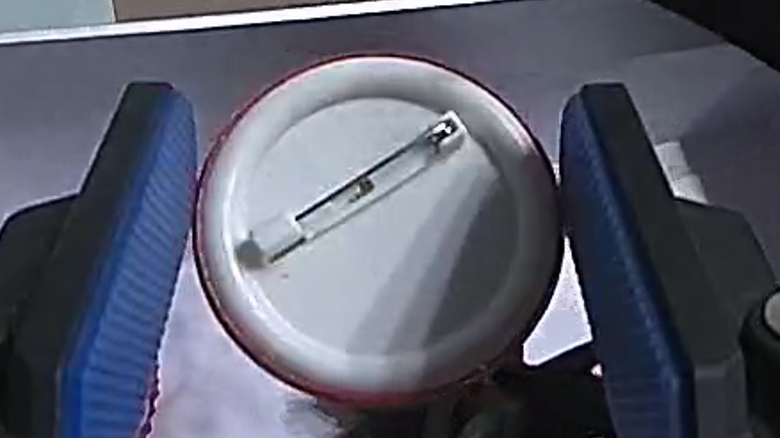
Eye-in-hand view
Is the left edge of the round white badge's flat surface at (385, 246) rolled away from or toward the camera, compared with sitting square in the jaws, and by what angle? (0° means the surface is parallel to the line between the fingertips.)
toward by 1°
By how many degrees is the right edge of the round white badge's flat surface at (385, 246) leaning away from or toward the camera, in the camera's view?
away by 2°
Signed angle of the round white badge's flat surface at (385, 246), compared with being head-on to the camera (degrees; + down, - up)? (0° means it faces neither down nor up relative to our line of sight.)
-13
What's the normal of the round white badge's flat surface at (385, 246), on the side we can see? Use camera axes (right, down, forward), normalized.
(0.04, -0.25, -0.97)
